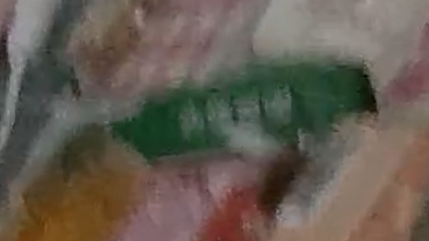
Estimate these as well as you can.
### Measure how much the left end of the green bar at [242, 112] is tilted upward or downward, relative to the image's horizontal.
down by 11°

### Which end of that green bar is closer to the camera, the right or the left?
right

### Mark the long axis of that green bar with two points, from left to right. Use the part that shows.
[112, 141] and [374, 88]

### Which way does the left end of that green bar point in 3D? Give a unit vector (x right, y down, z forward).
(-0.93, 0.16, 0.34)

